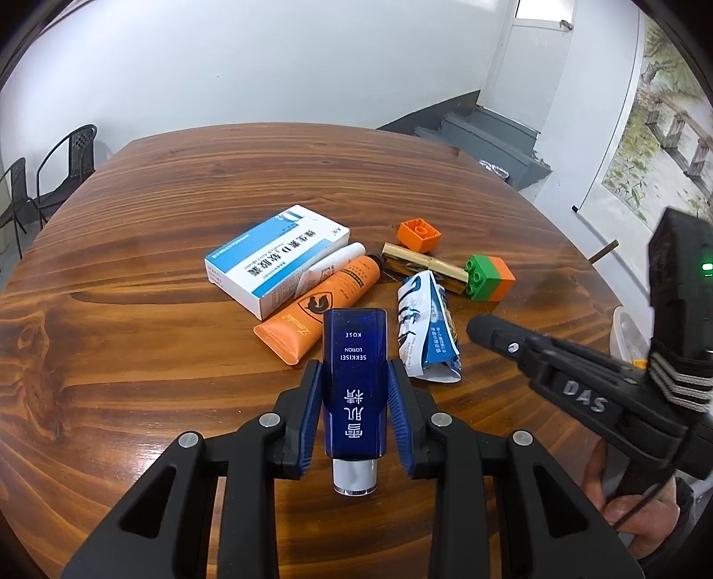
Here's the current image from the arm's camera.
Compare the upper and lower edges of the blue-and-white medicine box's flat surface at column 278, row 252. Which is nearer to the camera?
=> the lower edge
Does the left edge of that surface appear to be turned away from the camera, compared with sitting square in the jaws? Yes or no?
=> no
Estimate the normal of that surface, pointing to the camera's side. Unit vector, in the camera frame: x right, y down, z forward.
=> x=0.18, y=-0.69, z=-0.70
